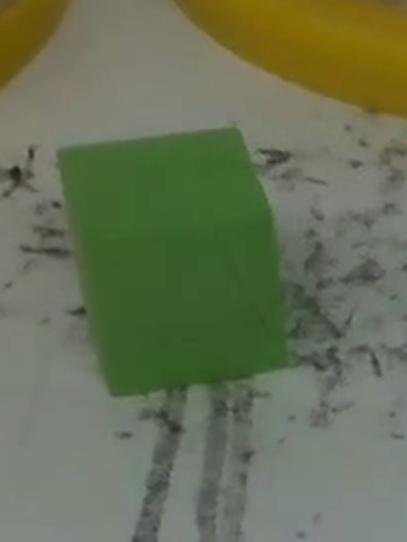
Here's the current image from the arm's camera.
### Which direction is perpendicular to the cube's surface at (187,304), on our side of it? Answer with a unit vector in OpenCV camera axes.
(0.13, 0.53, -0.84)

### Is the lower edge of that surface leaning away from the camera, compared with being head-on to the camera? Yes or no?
Yes.

